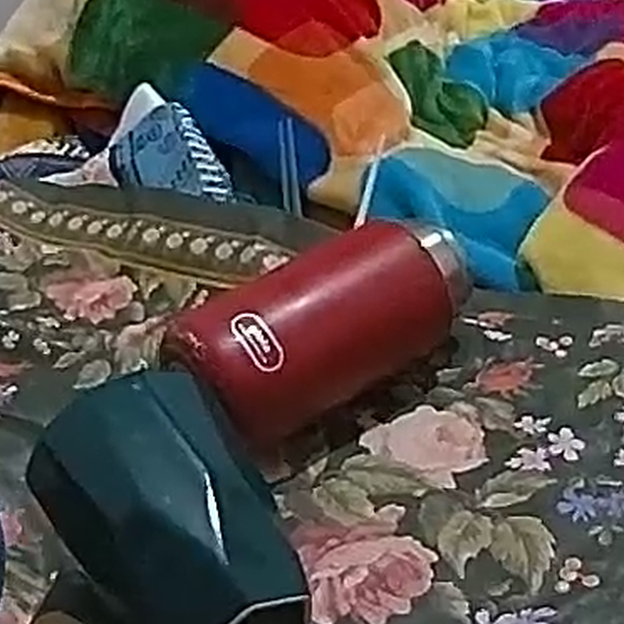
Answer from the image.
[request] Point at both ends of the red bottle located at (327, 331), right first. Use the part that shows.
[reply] (465, 254) and (187, 406)
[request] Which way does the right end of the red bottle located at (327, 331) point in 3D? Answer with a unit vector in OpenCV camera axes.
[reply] x=0.78, y=-0.42, z=0.46
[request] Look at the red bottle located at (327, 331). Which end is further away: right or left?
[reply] right
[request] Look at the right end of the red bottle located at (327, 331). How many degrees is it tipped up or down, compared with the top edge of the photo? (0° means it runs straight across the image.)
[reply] 29 degrees up
